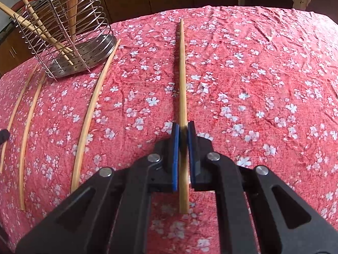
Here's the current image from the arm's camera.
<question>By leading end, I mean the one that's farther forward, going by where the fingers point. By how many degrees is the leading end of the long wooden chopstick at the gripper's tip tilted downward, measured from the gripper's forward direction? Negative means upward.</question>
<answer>-35</answer>
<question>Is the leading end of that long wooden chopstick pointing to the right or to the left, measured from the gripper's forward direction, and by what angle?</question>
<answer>1 degree left</answer>
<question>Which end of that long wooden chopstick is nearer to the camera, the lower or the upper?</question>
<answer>lower</answer>
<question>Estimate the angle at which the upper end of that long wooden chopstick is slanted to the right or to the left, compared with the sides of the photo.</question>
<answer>1 degree left</answer>
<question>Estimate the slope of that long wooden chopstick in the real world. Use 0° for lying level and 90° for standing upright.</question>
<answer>0 degrees</answer>
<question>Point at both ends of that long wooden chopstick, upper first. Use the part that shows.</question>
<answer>column 181, row 18 and column 184, row 213</answer>
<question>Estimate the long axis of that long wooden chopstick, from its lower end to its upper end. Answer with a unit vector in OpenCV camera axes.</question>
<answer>x=0.04, y=-0.90, z=0.43</answer>
